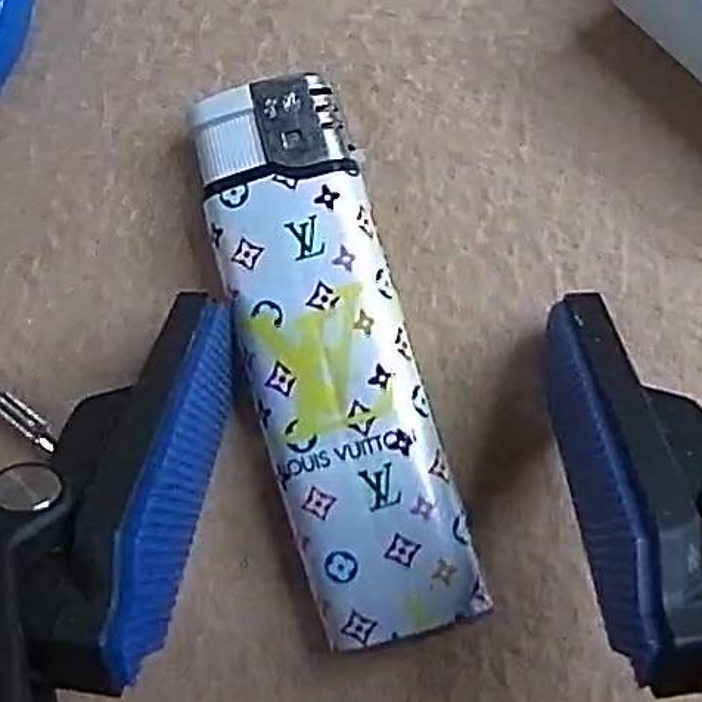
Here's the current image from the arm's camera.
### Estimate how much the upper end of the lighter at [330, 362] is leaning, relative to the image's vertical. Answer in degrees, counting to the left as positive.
16

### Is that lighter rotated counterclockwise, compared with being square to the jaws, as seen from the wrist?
Yes.

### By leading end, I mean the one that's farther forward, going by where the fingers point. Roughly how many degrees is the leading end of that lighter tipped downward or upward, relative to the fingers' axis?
Up by 53°.

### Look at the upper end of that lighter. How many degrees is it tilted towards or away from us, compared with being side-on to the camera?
Away by 6°.

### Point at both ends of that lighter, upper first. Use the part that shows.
[255, 81] and [413, 639]

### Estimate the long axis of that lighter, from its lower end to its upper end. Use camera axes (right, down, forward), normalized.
x=-0.27, y=-0.96, z=0.09

